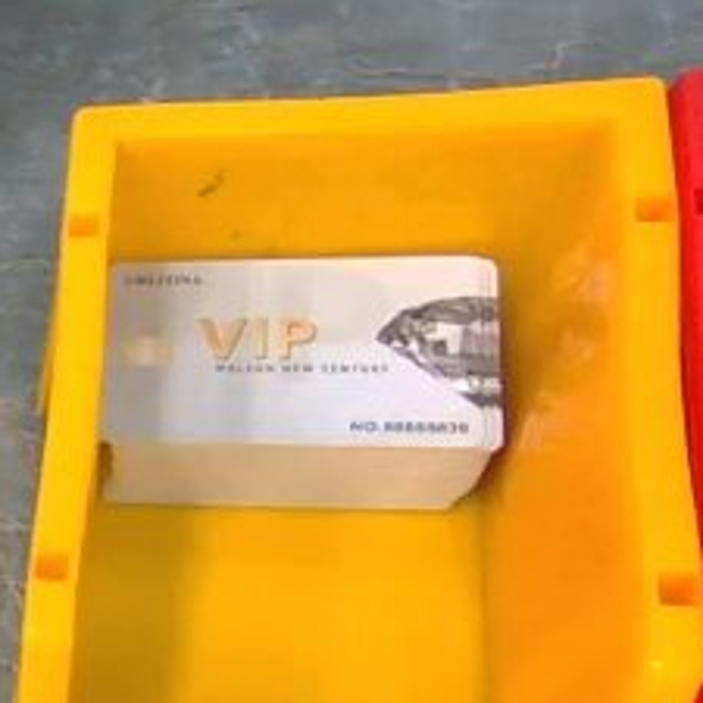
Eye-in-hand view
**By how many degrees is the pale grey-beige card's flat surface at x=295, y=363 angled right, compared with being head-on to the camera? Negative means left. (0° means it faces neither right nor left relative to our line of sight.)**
13

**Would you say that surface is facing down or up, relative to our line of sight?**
up

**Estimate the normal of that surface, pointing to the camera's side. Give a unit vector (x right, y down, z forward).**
[0.21, -0.52, -0.83]

